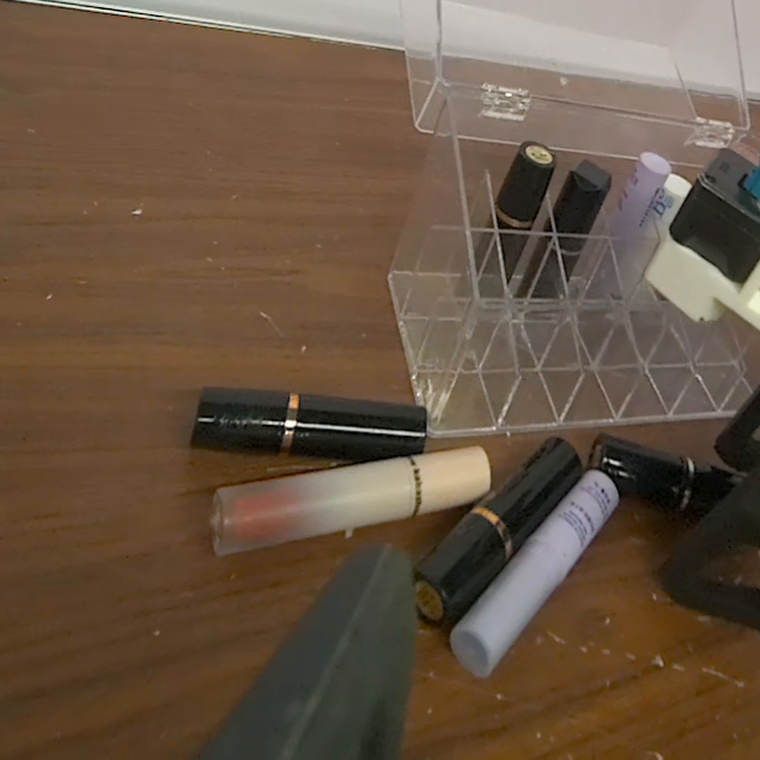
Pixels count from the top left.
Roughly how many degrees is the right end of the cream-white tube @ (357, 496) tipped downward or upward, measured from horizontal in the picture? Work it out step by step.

Ends: right (490, 470); left (211, 525)
Result: Up by 11 degrees

